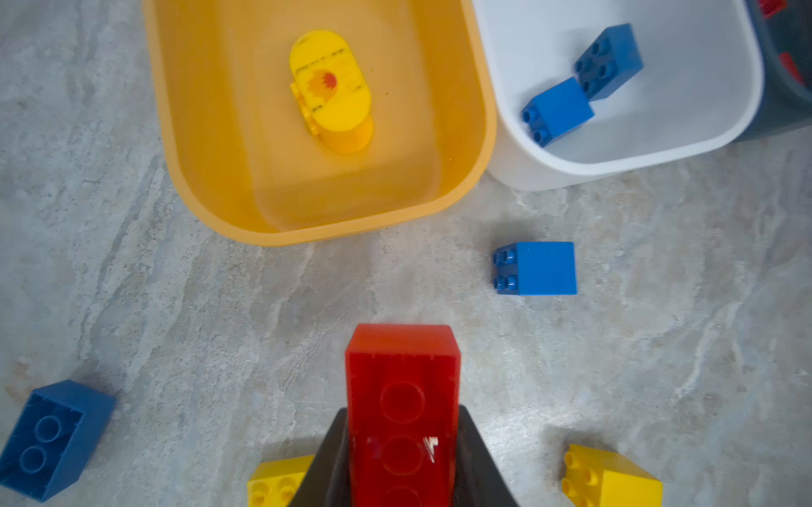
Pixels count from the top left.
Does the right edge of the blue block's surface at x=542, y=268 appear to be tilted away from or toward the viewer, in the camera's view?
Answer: Away
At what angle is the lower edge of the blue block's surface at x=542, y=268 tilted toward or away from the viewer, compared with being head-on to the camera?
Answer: Toward by 5°
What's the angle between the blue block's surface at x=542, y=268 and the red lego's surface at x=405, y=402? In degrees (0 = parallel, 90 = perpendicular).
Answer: 15°
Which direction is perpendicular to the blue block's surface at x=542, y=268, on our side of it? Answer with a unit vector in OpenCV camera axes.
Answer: x=0.10, y=-0.12, z=-0.99
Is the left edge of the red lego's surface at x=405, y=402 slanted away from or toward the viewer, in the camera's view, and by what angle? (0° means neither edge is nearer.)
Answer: Away by 1°
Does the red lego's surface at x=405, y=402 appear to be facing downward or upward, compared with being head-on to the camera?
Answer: Down
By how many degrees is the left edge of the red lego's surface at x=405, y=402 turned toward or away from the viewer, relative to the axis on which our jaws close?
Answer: Away by 2°
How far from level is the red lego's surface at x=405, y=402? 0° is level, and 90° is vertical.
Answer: 15°
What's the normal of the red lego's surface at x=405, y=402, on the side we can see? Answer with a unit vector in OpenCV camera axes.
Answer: x=0.00, y=0.12, z=-0.99
